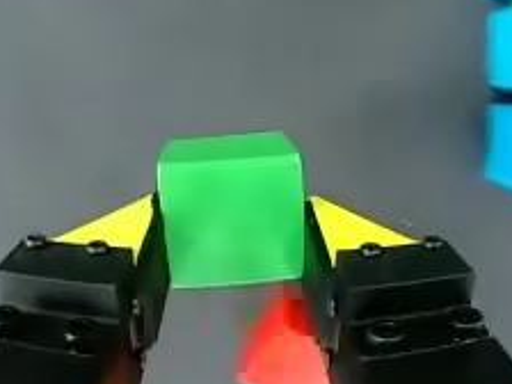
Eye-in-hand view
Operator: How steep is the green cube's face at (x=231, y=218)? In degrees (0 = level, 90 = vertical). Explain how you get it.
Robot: Normal (right, down, forward): [0.06, 0.27, -0.96]
Up: [-0.02, 0.24, -0.97]
Result: 5 deg
